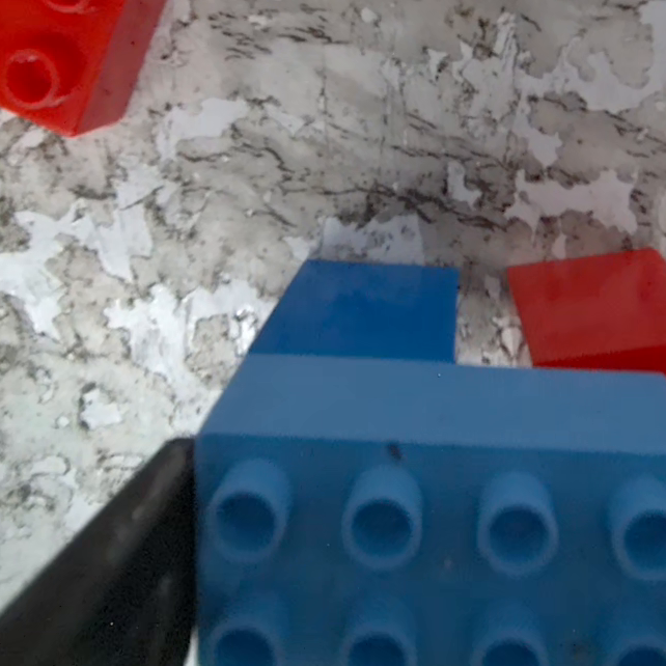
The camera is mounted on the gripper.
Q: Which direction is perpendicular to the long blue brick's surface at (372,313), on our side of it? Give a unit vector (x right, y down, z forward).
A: [0.04, -0.91, -0.40]
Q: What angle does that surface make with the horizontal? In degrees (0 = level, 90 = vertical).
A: 89°
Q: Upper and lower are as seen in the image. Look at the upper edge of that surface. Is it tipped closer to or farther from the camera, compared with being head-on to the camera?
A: Farther
